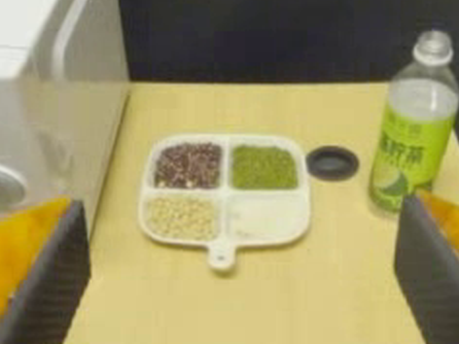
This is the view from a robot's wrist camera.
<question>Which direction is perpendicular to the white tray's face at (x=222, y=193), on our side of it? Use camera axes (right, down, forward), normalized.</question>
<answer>[-0.05, -0.67, -0.74]</answer>
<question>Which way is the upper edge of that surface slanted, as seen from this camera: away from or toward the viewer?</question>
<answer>Away.</answer>
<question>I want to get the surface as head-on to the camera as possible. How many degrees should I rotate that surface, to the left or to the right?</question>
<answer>Turn it right by 4 degrees.</answer>
